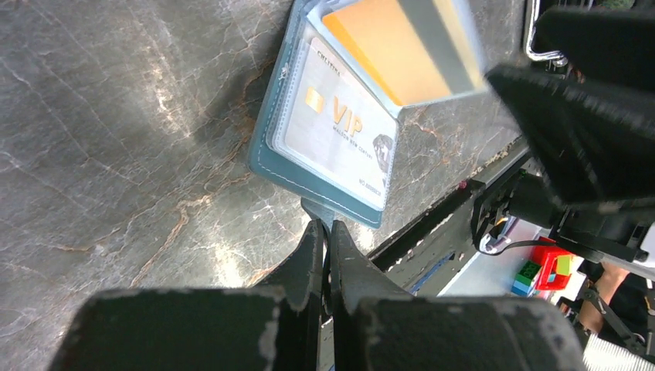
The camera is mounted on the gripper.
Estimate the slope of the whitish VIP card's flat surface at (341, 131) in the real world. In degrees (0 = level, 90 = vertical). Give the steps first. Normal (right, down, forward): [0.77, 0.02, -0.64]
Up: [0.67, 0.33, -0.66]
Result: 18°
